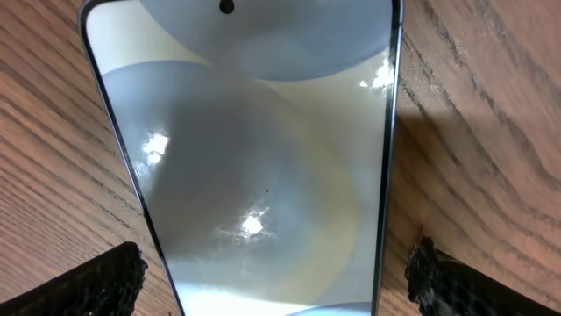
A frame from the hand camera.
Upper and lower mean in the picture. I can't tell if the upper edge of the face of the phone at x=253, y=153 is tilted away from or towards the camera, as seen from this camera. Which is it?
towards

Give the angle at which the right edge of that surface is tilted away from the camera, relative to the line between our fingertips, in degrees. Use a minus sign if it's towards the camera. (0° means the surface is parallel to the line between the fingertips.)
-4

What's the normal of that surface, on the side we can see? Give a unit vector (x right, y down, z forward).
(-0.07, 0.42, -0.91)

